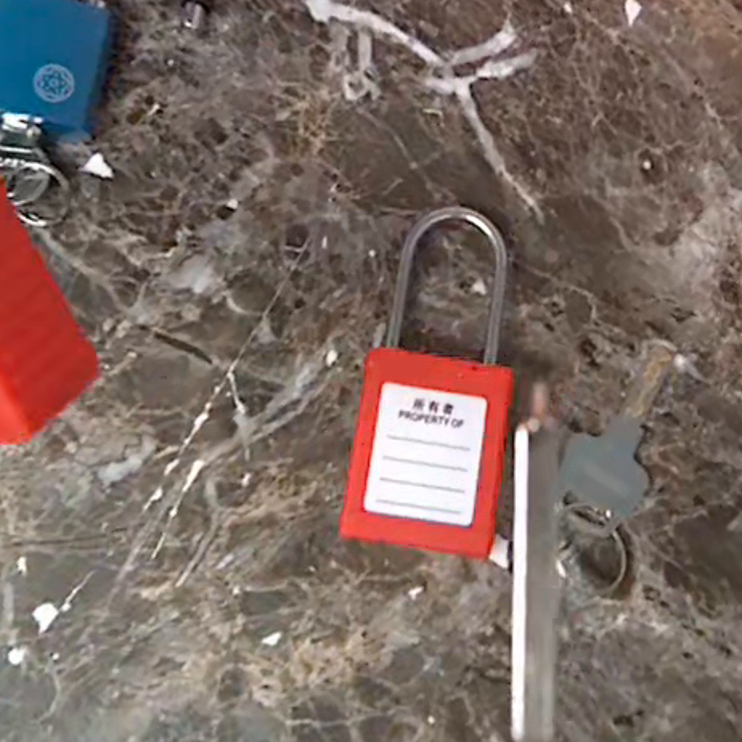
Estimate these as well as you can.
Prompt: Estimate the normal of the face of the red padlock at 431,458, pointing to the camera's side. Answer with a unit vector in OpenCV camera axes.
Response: [-0.04, -0.20, -0.98]

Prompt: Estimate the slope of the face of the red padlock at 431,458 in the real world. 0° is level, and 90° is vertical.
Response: 2 degrees

